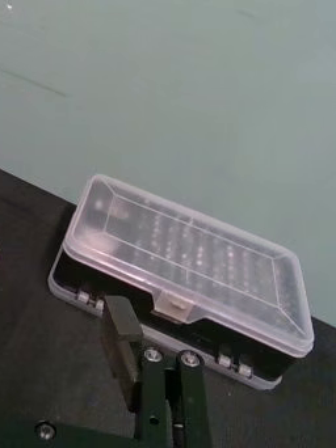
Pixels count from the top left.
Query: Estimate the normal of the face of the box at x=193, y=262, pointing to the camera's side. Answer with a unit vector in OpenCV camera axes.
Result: x=0.40, y=-0.70, z=-0.59
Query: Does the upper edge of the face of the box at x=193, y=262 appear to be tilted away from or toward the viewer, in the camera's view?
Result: away
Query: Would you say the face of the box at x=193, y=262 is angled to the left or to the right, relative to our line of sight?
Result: right
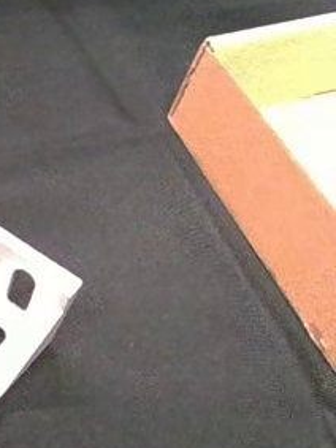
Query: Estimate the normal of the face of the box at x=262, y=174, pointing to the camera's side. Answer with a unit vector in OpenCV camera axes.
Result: x=-0.84, y=0.16, z=-0.52
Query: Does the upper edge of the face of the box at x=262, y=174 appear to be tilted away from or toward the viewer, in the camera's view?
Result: toward
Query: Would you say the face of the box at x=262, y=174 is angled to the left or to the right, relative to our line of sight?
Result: left
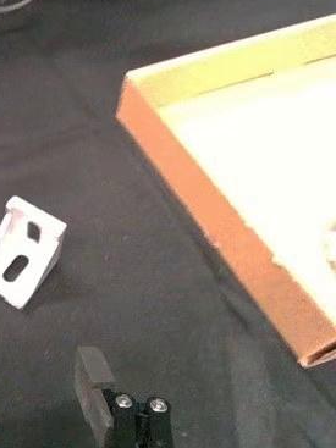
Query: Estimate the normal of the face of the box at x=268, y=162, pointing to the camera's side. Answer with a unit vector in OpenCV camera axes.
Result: x=0.28, y=-0.54, z=-0.80
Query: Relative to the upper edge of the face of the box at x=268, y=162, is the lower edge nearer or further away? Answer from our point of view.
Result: nearer
